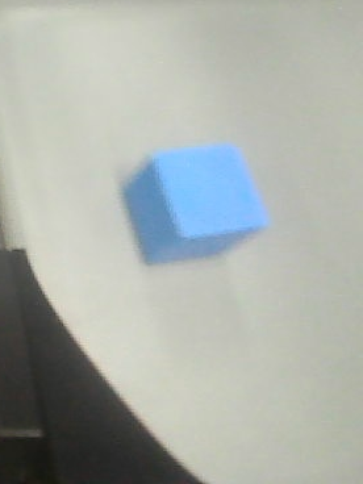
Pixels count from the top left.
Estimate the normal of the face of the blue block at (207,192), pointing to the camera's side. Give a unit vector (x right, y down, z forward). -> [0.39, -0.39, -0.83]
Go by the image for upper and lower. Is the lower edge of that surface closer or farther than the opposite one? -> closer
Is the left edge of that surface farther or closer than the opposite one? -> closer
